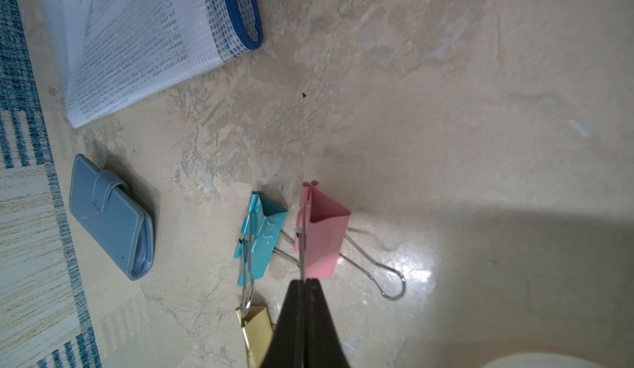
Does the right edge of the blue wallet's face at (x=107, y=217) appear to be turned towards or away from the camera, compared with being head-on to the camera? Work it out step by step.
Normal (right, down, forward): x=-0.30, y=0.14, z=-0.94
Result: Towards the camera

